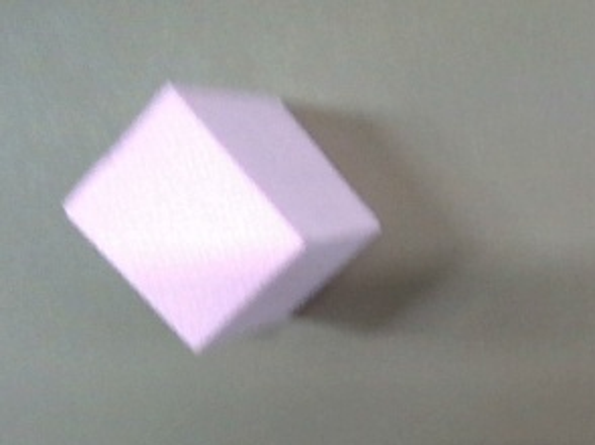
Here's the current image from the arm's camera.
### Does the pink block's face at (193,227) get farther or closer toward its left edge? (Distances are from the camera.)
farther

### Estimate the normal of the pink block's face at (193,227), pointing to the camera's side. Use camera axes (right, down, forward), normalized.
[-0.49, 0.08, -0.87]

